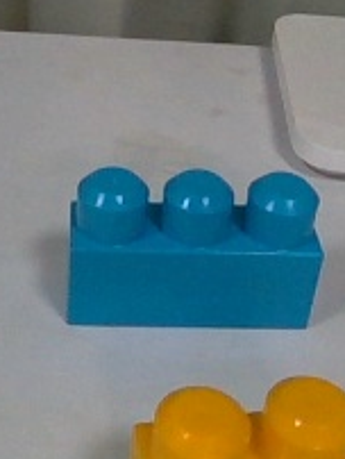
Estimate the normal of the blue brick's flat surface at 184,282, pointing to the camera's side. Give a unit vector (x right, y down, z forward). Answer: x=0.09, y=0.59, z=-0.80
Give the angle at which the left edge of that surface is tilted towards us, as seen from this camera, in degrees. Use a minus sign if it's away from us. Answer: 8
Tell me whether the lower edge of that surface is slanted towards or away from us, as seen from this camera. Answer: away from us
